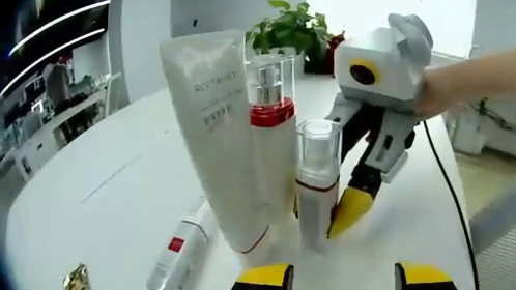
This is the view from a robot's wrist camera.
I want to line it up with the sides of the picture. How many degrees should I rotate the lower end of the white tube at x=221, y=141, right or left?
turn it left by 12°
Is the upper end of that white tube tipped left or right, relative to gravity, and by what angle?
0°
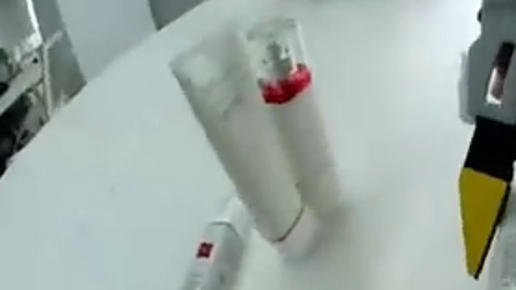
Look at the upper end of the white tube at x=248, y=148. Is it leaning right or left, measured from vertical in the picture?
left
